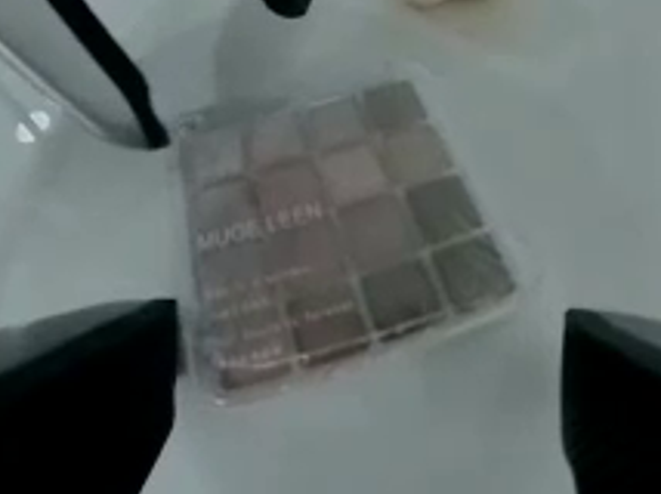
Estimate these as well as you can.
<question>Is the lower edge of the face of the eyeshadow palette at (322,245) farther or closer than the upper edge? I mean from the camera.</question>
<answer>closer</answer>
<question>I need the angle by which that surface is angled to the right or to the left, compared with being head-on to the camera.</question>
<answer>8° to the left</answer>
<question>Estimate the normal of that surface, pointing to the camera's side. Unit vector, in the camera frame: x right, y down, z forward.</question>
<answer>[-0.11, -0.35, -0.93]</answer>
